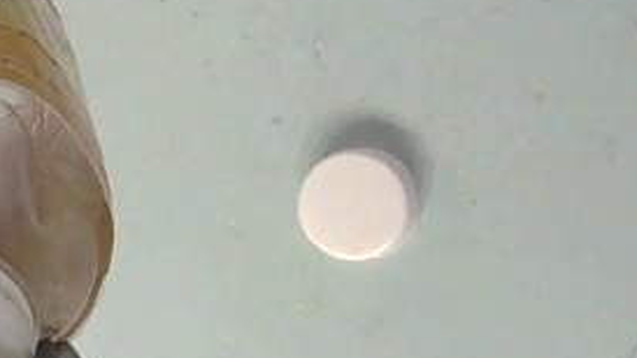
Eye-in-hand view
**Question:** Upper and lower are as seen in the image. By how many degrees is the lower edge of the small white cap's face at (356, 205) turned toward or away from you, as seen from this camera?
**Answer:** Away by 5 deg.

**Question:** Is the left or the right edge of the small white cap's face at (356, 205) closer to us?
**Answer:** Right.

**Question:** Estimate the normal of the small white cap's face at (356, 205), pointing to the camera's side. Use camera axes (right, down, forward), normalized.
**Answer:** (-0.33, 0.05, -0.94)

